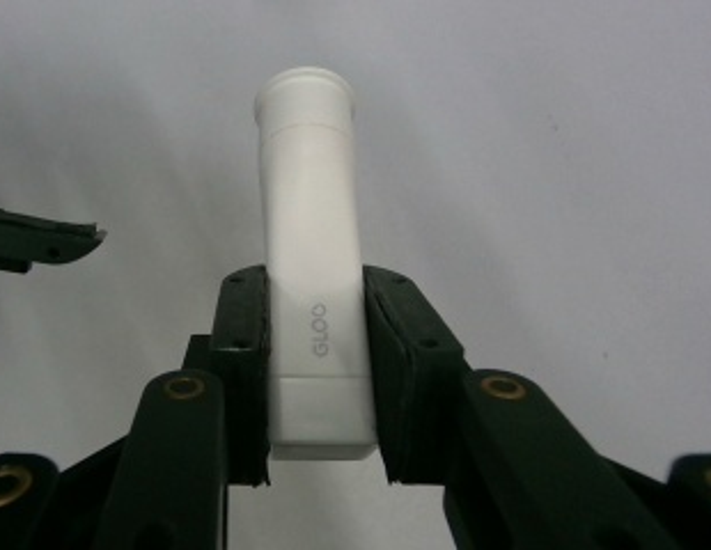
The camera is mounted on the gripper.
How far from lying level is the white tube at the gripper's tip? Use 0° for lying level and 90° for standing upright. 7 degrees
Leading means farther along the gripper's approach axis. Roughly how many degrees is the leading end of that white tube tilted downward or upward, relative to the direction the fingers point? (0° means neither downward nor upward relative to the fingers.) Up by 50 degrees
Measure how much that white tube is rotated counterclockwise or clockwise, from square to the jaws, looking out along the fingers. CCW by 1 degree
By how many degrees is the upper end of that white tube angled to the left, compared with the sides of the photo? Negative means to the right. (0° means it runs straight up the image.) 3
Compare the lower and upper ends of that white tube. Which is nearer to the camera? Lower
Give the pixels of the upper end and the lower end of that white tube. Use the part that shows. 302,68 and 321,460
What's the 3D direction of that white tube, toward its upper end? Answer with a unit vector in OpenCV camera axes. [-0.08, -0.93, 0.37]
